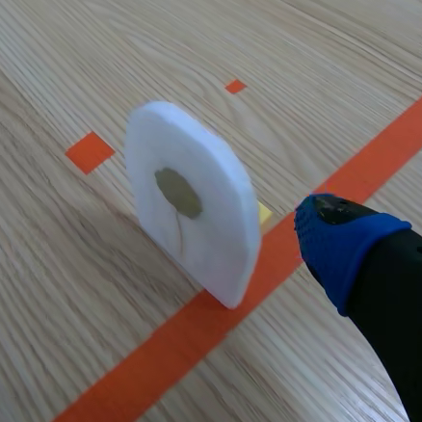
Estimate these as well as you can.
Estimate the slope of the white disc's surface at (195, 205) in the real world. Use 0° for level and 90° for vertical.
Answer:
87 degrees
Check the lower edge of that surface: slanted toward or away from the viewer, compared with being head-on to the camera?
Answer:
Away
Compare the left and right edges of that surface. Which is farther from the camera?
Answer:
The left edge
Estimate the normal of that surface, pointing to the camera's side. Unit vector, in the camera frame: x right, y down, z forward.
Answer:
(-0.69, 0.59, -0.42)
